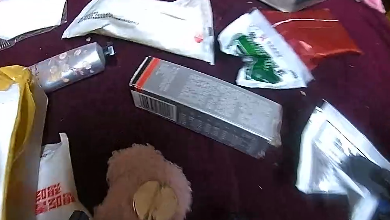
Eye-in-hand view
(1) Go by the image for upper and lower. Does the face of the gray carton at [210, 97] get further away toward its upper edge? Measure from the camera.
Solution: Yes
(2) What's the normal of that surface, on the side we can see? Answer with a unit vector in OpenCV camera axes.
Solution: [0.06, -0.49, -0.87]
